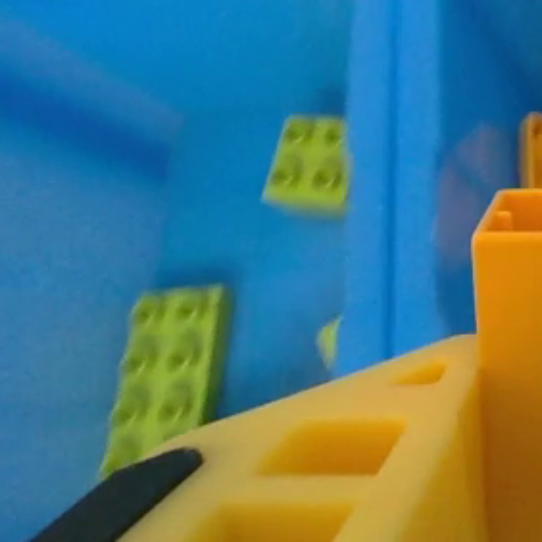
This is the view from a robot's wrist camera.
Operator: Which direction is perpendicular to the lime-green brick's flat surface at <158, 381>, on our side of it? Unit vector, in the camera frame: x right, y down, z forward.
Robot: x=-0.52, y=-0.23, z=-0.82
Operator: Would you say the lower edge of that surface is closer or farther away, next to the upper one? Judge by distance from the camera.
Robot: closer
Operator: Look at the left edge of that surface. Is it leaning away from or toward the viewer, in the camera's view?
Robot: away from the viewer
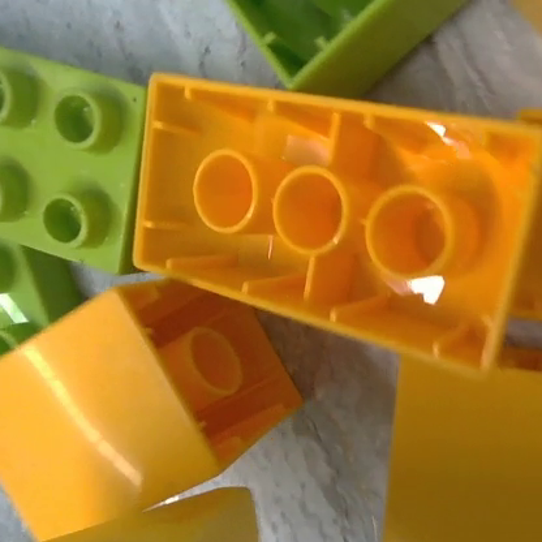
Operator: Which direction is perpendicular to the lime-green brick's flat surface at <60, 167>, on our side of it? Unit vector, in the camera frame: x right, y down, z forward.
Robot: x=-0.42, y=0.05, z=-0.91
